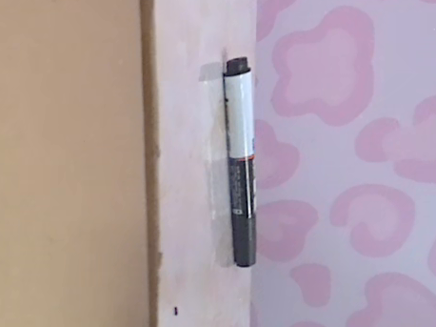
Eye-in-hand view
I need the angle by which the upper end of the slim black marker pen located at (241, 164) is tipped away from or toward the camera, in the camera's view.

toward by 17°

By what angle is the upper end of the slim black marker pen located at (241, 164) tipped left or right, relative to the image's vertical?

left by 2°

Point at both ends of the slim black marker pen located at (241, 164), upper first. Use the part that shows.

(236, 57) and (245, 267)

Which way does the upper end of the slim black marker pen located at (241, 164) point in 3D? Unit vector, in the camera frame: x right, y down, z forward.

(-0.09, -0.96, -0.28)

